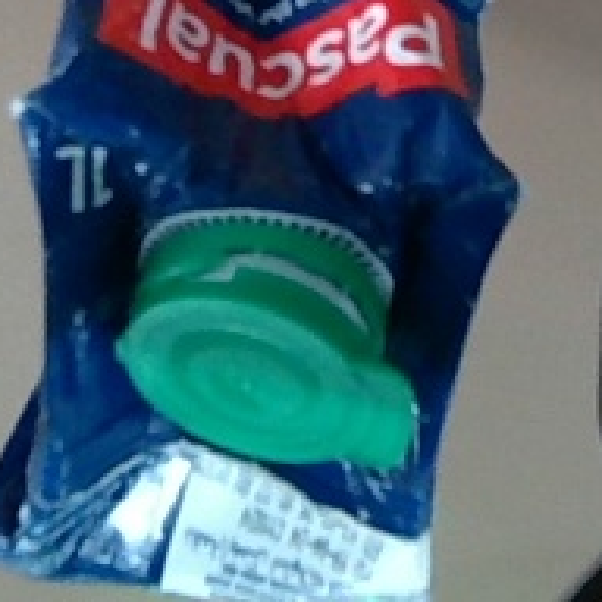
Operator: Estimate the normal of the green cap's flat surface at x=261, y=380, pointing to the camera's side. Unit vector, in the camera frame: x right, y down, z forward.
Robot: [-0.24, 0.73, -0.64]
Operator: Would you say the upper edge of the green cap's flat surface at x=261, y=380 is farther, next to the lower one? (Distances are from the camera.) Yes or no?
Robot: No.
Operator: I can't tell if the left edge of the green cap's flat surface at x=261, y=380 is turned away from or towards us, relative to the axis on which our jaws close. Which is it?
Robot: Away.
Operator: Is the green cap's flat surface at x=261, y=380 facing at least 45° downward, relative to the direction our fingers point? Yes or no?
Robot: No.
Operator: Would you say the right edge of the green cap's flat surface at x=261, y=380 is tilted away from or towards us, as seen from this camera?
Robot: Towards.
